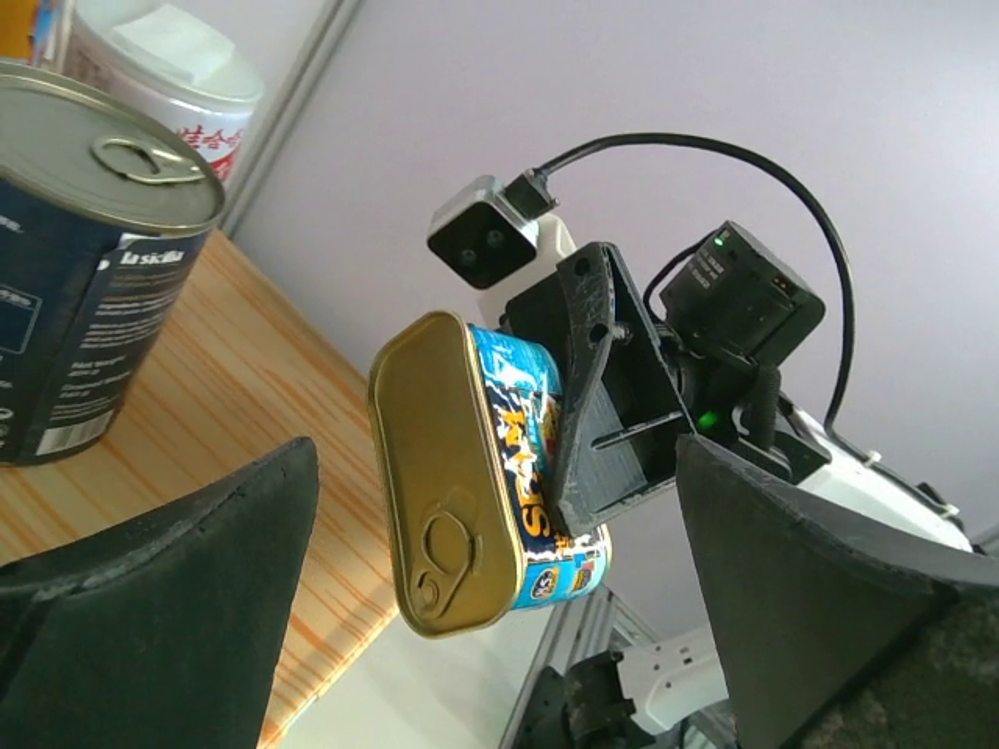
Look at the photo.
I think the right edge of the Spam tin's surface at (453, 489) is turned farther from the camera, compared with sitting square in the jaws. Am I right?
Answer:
No.
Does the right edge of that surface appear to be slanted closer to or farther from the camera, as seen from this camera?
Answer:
Closer.
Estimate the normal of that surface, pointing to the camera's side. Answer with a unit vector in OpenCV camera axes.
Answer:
(-0.65, -0.06, -0.76)
